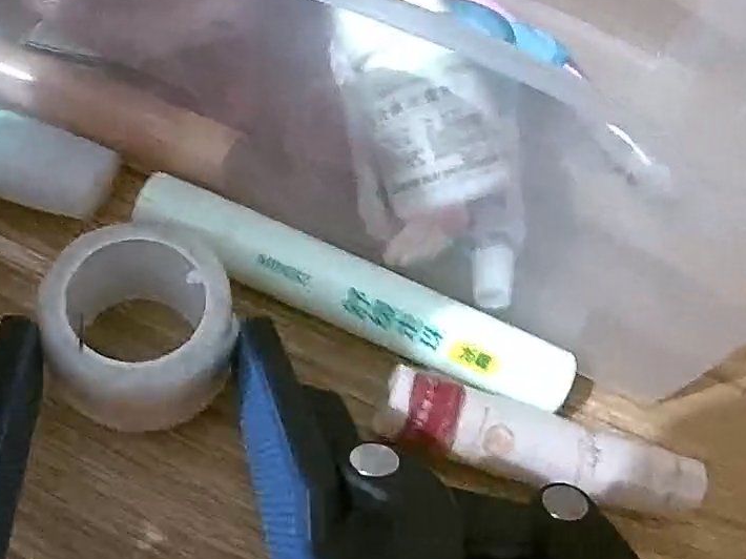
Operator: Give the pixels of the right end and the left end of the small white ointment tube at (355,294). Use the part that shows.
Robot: (566,397) and (140,190)
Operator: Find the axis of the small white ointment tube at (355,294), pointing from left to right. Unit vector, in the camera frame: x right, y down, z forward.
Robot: (0.90, 0.43, 0.00)
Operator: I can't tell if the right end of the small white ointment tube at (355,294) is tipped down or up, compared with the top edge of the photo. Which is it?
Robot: Down.
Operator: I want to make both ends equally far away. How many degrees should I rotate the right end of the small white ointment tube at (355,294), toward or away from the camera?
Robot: Turn it away from the camera by 1°.
